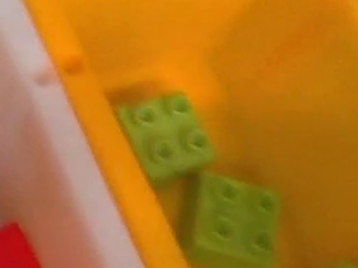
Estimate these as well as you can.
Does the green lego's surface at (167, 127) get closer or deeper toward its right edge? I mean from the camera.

deeper

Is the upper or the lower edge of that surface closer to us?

lower

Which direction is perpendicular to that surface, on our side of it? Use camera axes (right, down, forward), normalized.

x=0.42, y=-0.42, z=-0.80

